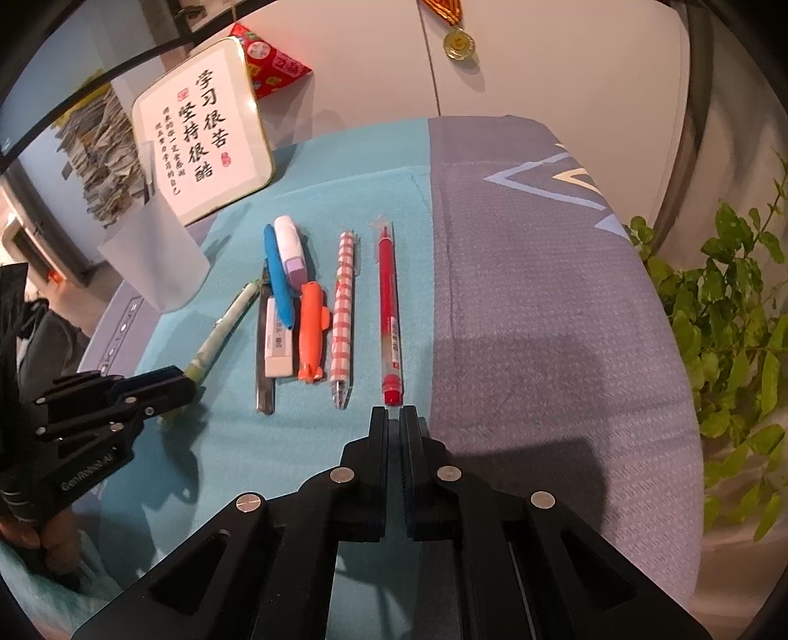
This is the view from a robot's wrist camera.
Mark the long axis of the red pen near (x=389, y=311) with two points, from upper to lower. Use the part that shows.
(x=384, y=216) and (x=393, y=406)
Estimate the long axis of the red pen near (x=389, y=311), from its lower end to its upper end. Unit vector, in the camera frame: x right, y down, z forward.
(-0.04, -0.81, 0.59)
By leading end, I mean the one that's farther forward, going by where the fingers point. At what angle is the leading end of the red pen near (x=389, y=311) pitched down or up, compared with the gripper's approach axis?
up by 42°
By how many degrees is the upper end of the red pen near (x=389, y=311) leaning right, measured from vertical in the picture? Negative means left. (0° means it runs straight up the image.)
-2
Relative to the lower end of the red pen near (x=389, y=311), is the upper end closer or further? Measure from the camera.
further
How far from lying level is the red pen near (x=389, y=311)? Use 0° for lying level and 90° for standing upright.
0°
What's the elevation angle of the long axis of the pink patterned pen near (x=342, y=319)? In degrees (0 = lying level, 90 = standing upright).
0°
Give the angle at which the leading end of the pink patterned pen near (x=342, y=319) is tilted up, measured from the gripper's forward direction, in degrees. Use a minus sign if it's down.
42
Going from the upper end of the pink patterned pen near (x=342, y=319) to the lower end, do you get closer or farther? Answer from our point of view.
closer
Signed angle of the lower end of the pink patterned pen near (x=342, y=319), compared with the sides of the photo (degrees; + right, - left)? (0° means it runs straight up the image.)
-3
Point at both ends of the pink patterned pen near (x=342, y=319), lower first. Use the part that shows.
(x=339, y=408) and (x=347, y=231)
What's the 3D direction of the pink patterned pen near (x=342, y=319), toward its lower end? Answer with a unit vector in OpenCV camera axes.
(0.06, 0.80, -0.59)
